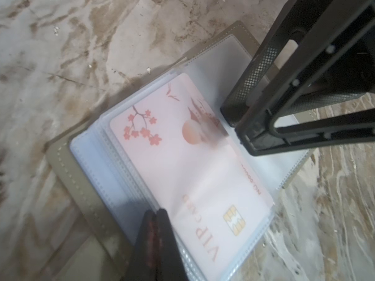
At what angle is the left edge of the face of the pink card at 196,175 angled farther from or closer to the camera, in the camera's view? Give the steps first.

Normal (right, down, forward): x=0.44, y=-0.16, z=-0.88
Result: 28 degrees closer

